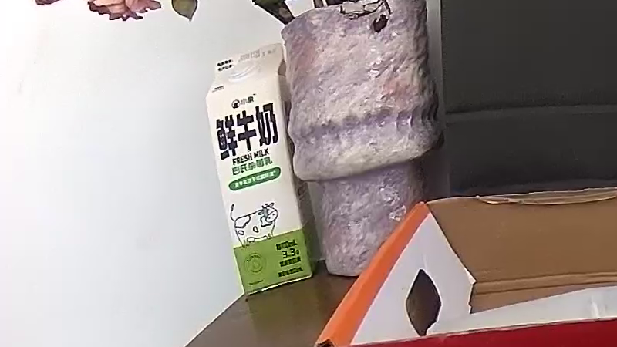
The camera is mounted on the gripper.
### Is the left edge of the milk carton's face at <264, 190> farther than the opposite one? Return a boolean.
true

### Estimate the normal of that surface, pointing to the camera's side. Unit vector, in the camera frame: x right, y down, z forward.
[-0.18, 0.09, -0.98]

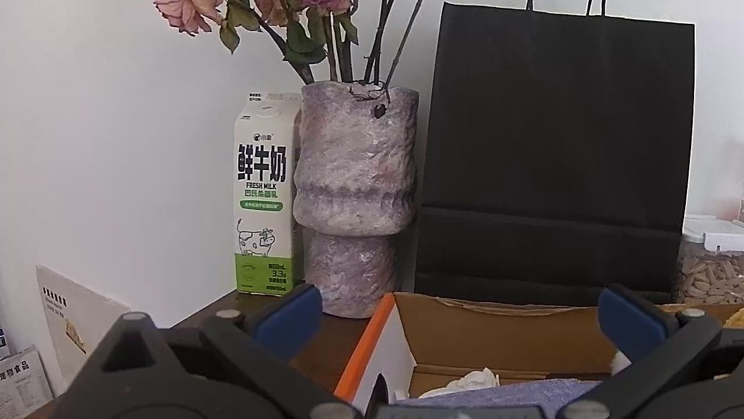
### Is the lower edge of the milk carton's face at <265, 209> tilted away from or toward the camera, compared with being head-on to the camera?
away

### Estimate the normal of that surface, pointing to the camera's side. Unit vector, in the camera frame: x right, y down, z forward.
[-0.06, 0.17, -0.98]

